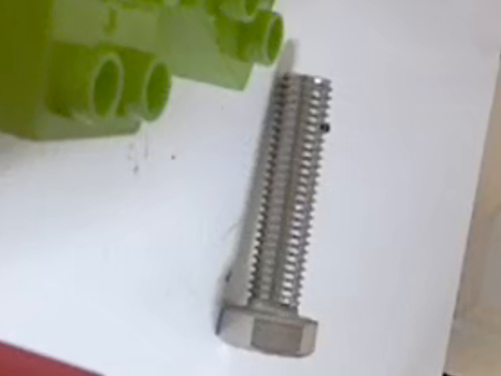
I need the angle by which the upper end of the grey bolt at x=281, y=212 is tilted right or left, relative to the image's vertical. 10 deg right
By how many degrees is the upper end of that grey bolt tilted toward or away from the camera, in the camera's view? 2 deg away
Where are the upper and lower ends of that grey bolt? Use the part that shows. x=305, y=72 and x=258, y=352
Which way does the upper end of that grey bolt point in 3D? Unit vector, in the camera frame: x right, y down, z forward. x=0.18, y=-0.98, z=0.05
